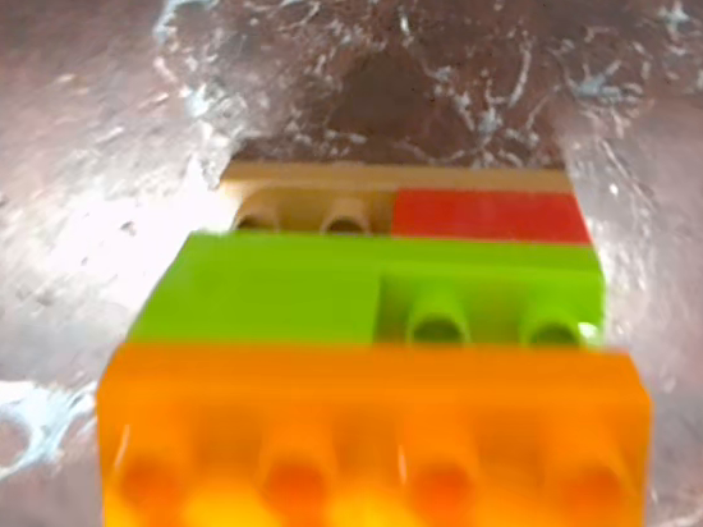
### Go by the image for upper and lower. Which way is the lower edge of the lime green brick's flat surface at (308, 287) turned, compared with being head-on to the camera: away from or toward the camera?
toward

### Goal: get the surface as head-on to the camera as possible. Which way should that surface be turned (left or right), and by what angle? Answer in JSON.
{"turn": "right", "degrees": 1}

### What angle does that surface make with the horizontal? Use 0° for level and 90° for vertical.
89 degrees

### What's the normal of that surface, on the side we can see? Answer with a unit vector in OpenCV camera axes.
(0.01, -0.89, -0.47)

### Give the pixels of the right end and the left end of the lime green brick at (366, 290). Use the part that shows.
(603, 295) and (132, 285)

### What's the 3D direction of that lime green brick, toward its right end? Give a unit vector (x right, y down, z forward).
(0.99, 0.02, 0.13)

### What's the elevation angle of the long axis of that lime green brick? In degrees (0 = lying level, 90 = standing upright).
11 degrees

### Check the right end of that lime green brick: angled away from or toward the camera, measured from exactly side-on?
away

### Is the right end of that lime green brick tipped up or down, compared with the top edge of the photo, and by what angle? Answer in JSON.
{"direction": "down", "degrees": 1}

